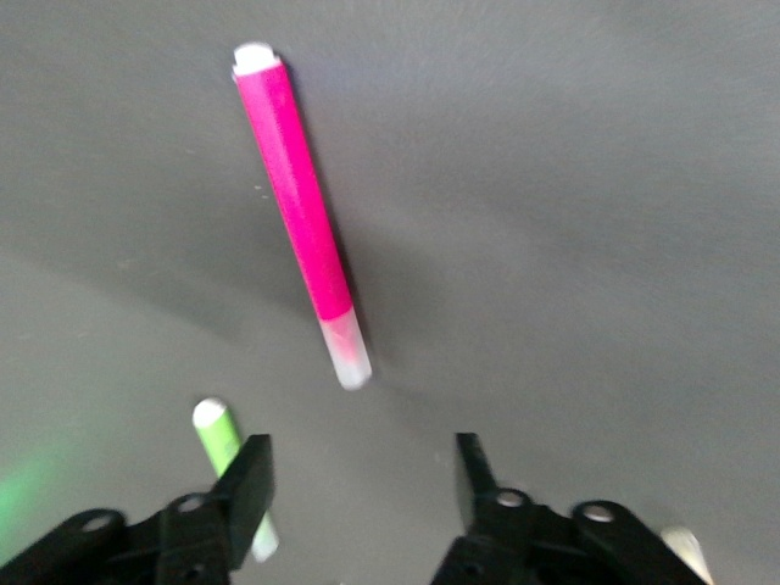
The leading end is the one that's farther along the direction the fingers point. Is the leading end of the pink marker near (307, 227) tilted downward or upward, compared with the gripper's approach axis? Down.
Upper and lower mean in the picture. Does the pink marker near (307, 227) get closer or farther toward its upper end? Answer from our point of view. Closer.
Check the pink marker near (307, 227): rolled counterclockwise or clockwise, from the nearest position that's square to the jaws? CCW.
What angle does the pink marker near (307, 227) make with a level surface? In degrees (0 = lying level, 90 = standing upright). 1 deg.
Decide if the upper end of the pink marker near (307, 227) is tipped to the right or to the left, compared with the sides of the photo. Left.
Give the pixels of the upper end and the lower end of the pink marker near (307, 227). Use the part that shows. (249, 43) and (359, 387)
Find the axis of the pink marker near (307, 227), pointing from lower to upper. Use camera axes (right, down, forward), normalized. x=-0.20, y=-0.84, z=-0.50
